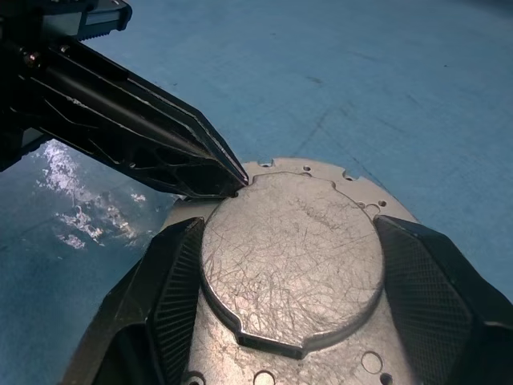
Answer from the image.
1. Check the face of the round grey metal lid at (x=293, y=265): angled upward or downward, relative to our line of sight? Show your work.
Normal (right, down, forward): (0.00, -0.66, -0.75)
Result: upward
